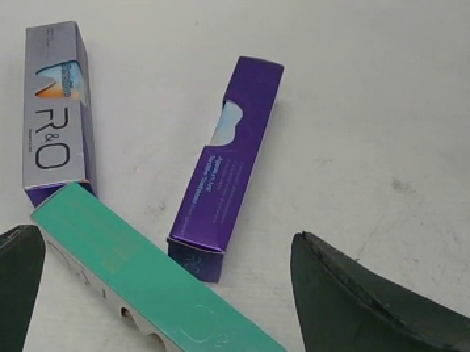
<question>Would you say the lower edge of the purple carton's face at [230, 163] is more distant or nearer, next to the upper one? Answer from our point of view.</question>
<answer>nearer</answer>
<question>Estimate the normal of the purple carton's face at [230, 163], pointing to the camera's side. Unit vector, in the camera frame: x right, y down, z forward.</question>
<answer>x=0.09, y=-0.58, z=-0.81</answer>
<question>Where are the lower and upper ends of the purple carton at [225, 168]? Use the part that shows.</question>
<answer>[185, 274] and [265, 60]</answer>
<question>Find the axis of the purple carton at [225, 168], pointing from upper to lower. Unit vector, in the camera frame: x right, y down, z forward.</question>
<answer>x=-0.27, y=0.77, z=-0.58</answer>
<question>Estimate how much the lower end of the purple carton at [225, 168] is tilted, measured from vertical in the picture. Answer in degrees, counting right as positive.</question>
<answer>-20</answer>
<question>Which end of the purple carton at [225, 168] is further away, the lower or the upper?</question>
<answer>upper</answer>
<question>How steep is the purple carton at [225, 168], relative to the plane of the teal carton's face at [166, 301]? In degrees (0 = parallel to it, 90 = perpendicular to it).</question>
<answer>1 degree</answer>
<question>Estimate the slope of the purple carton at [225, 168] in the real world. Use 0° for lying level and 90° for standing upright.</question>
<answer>0 degrees</answer>
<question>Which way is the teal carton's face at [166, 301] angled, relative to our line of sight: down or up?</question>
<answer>up</answer>
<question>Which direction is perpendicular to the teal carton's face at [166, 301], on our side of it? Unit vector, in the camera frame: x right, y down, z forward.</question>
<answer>x=0.05, y=-0.58, z=-0.82</answer>
